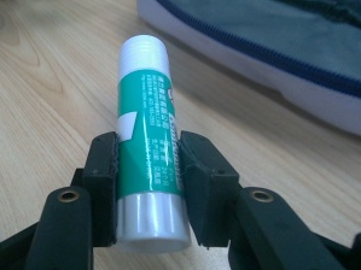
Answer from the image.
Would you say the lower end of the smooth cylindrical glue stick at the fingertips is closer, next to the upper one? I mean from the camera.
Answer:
Yes
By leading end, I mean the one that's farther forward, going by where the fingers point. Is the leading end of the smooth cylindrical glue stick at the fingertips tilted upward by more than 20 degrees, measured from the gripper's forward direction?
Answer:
Yes
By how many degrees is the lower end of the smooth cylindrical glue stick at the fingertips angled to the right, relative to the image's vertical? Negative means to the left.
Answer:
4
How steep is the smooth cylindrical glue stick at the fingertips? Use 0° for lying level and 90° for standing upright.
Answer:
5 degrees
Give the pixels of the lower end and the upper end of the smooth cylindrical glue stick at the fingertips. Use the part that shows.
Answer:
(x=155, y=252) and (x=140, y=35)
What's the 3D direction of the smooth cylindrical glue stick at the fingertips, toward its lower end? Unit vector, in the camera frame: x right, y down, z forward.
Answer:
(0.12, 0.85, -0.51)
